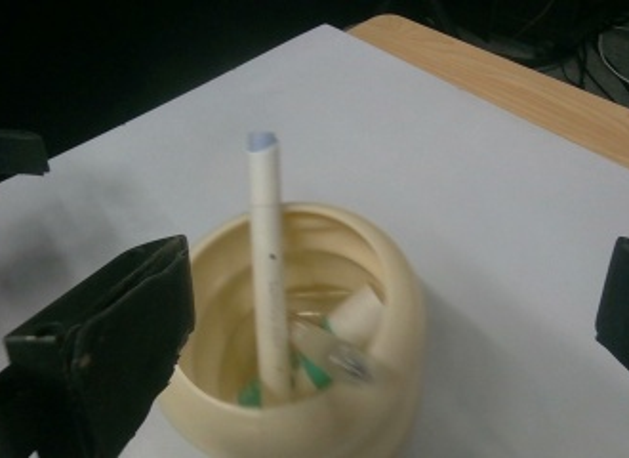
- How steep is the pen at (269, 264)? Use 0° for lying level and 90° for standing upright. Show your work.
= Ends: upper (263, 132); lower (276, 402)
Axis, lower to upper (right, down, forward): x=-0.03, y=-0.99, z=-0.15
Up: x=-0.16, y=-0.62, z=-0.77
Result: 47°
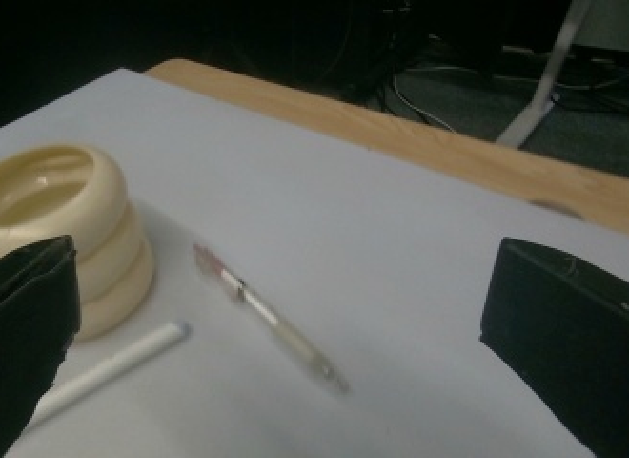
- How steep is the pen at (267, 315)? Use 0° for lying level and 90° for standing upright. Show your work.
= Ends: right (347, 390); left (193, 246)
Axis, left to right (right, down, forward): x=0.71, y=0.48, z=-0.51
Up: x=0.00, y=-0.71, z=-0.70
Result: 1°
